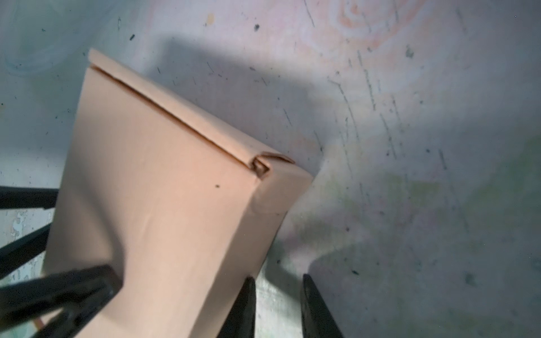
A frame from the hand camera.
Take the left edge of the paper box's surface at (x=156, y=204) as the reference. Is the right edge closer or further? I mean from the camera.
closer
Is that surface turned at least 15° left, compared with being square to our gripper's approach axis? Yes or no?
yes
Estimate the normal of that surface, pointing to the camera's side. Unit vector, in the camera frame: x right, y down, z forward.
[-0.38, -0.03, -0.93]
